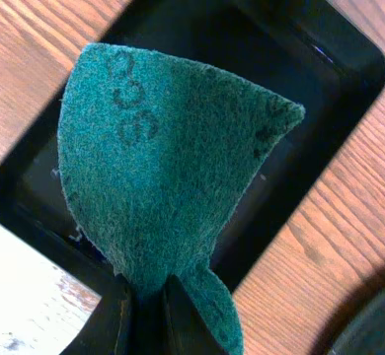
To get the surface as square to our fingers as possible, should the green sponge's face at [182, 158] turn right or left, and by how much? Turn it left by 2°
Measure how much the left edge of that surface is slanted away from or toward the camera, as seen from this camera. Toward by 8°
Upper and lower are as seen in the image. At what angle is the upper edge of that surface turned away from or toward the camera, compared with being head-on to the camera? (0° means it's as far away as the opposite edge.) Away by 6°
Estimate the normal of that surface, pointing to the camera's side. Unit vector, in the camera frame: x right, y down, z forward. (0.17, -0.04, -0.98)
